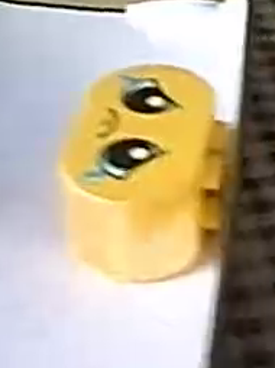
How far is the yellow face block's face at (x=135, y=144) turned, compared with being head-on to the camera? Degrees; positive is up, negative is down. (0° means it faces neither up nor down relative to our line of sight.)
51
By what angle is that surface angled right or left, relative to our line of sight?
7° left.
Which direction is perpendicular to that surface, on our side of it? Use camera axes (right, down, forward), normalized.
(-0.08, -0.74, -0.66)
